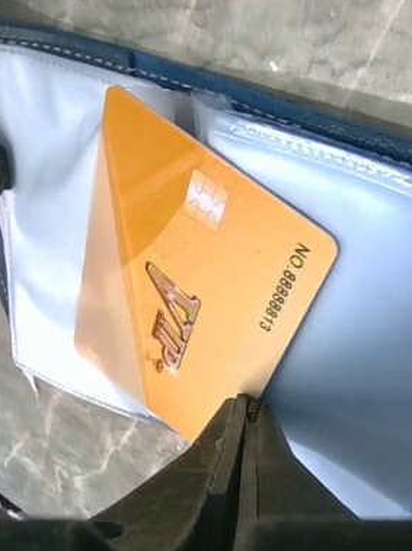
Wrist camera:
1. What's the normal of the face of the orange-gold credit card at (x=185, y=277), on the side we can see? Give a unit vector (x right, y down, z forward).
(-0.61, 0.39, -0.69)
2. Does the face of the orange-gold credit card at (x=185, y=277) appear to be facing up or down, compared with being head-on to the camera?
Down
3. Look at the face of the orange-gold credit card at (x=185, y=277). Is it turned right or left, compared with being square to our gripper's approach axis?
Left
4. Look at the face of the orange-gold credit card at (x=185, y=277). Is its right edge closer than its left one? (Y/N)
Y
